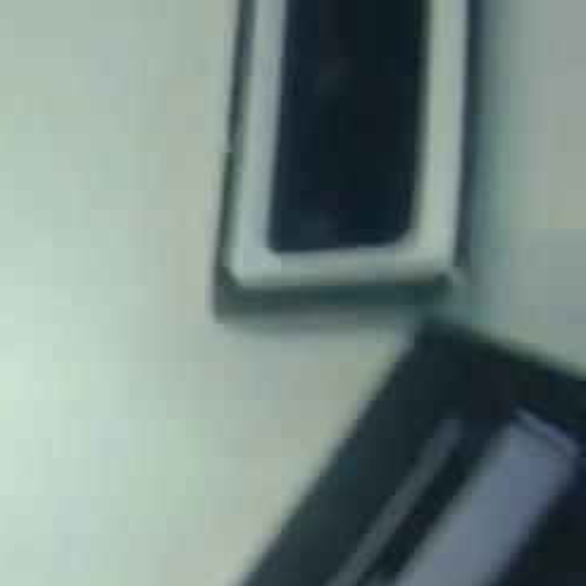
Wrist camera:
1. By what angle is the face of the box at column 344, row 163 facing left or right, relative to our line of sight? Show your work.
Normal (right, down, forward): [0.07, -0.33, -0.94]
Result: 6 degrees right
